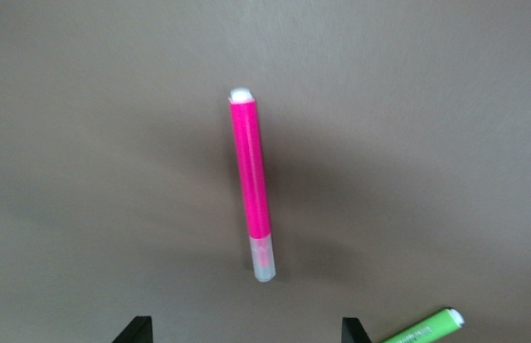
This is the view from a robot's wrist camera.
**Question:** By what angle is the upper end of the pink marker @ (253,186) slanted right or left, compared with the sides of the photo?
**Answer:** 7° left

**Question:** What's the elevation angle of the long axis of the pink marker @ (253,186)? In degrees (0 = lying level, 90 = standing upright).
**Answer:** 1°

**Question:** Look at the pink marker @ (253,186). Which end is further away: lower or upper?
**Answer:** the lower end

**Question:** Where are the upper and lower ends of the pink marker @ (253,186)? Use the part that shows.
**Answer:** (241,87) and (264,281)

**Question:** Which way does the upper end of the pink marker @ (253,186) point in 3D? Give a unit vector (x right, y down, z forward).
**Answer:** x=-0.10, y=-0.95, z=-0.28

